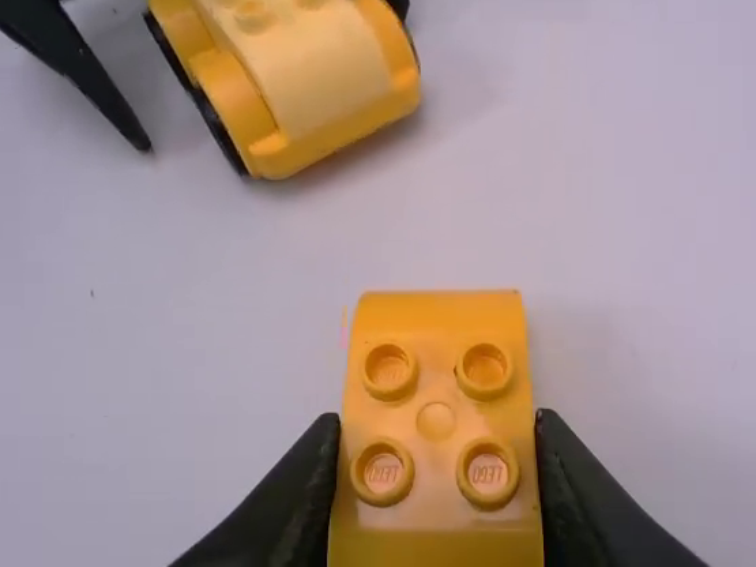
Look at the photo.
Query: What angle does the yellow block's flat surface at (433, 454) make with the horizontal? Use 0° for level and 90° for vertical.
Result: 6 deg.
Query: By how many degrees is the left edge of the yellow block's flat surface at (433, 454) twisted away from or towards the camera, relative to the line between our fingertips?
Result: Away from the camera by 5 deg.
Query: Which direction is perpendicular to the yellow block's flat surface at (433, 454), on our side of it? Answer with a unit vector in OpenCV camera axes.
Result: [-0.19, -0.42, -0.89]
